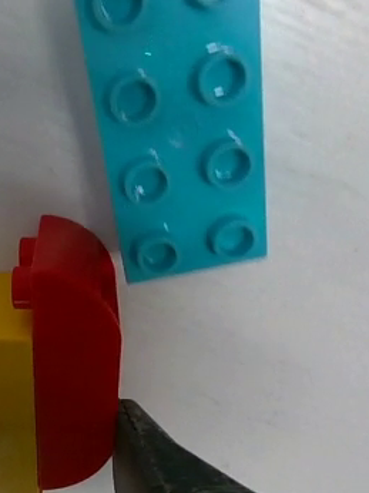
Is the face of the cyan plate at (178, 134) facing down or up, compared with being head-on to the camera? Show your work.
Normal (right, down, forward): x=0.15, y=0.42, z=-0.89
Result: Down
